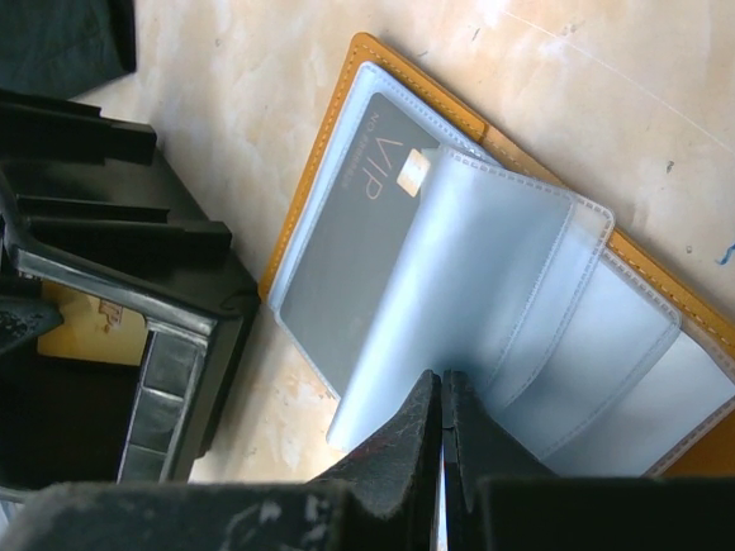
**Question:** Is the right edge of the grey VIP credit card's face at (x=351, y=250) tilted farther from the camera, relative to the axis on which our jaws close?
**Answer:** No.

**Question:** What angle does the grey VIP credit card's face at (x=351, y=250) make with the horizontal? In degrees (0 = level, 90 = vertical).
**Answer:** 1 degree.

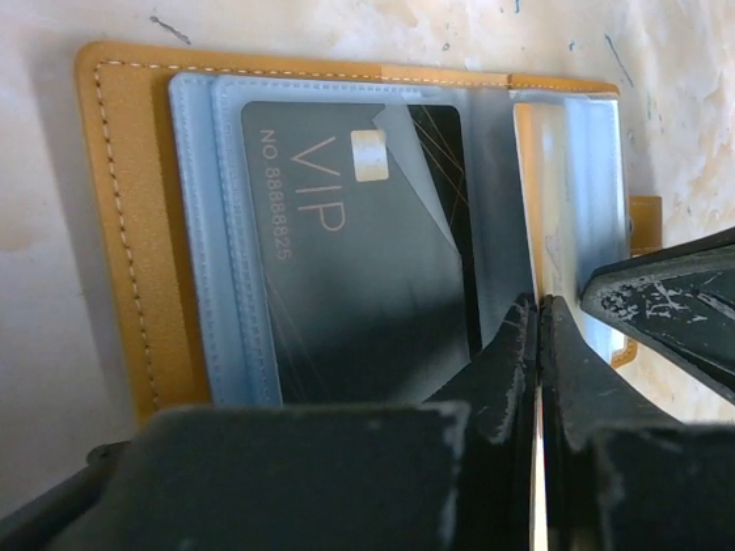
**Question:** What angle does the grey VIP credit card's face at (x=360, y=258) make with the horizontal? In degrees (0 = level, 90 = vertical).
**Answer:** 2 degrees.

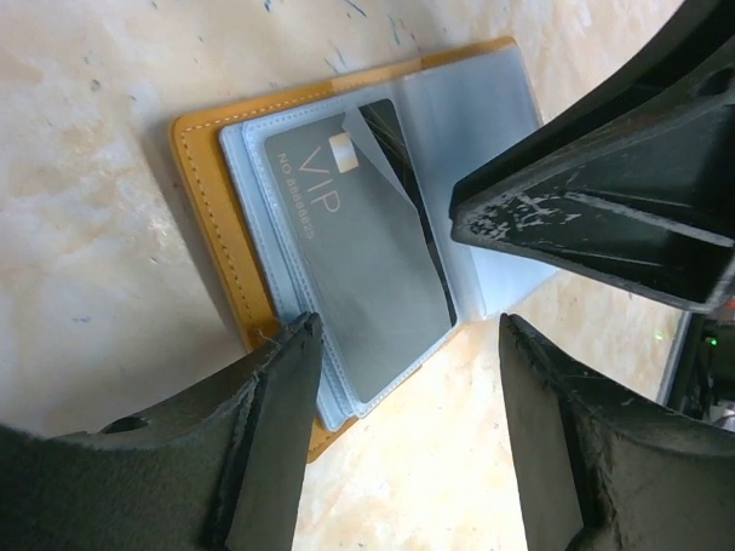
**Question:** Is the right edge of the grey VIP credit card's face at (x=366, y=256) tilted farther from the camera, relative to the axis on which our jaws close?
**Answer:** Yes.

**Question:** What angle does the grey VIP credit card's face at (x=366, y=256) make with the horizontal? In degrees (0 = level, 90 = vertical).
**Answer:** 2 degrees.

